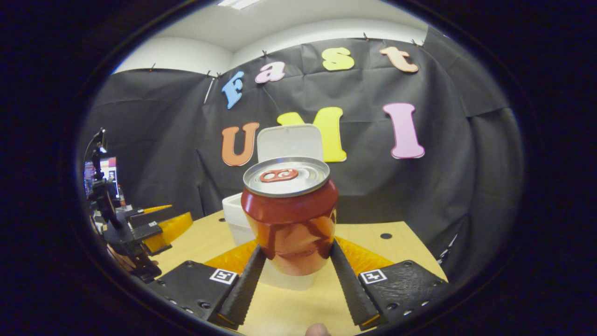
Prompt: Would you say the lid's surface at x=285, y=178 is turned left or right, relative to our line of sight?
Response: Left

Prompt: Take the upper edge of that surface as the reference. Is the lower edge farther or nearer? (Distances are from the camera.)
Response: Nearer

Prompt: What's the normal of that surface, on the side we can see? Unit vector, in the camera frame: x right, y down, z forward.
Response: x=-0.09, y=-0.86, z=-0.50

